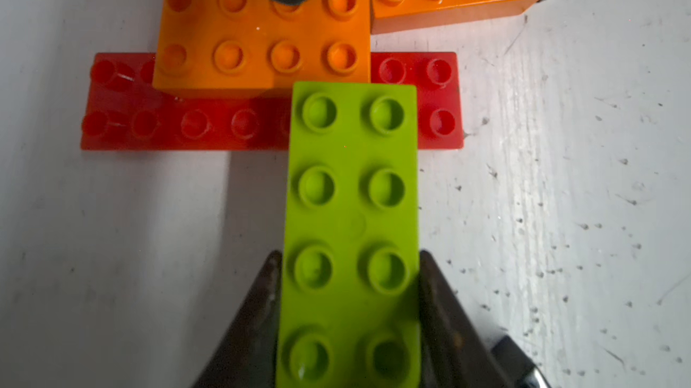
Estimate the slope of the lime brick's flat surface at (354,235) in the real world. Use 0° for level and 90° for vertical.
2 degrees

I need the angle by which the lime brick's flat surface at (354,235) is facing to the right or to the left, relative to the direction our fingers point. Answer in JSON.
{"direction": "right", "degrees": 3}

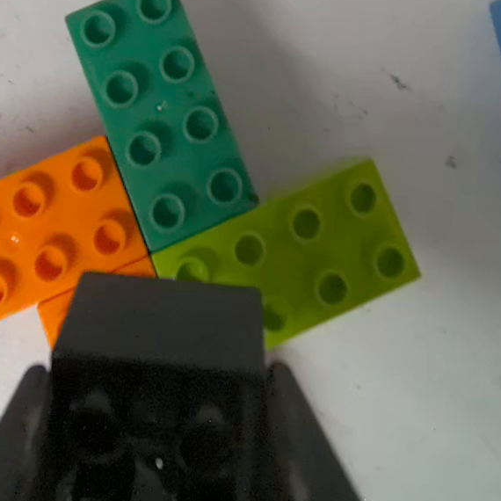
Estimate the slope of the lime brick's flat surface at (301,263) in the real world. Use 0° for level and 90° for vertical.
2 degrees

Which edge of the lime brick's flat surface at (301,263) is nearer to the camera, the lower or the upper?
upper

